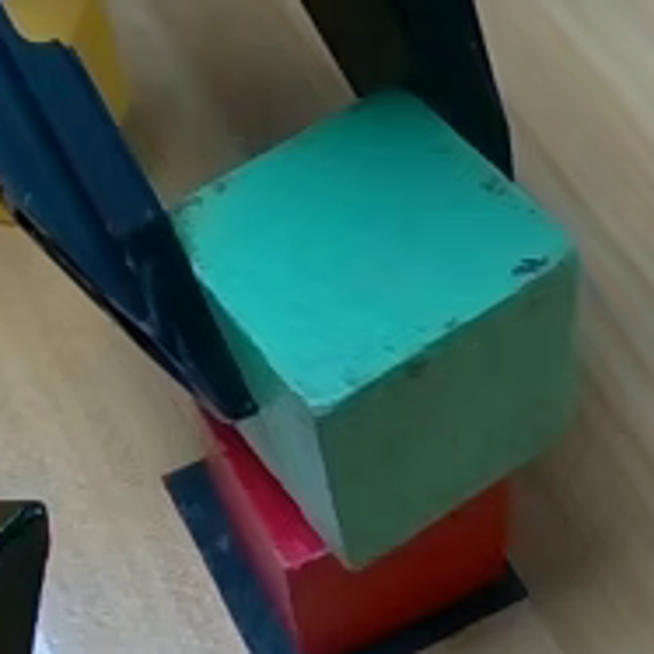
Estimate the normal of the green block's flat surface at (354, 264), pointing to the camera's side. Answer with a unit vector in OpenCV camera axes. [-0.13, -0.64, -0.76]
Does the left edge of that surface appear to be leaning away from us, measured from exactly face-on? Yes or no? yes
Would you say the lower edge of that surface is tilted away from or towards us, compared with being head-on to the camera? towards
